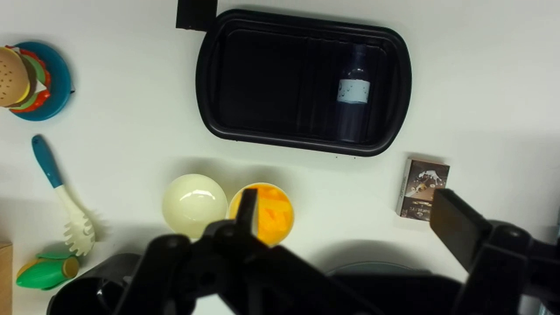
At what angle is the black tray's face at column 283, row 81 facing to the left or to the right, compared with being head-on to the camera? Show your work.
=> Normal (right, down, forward): [-0.06, 0.12, -0.99]
Result: Left by 3 deg
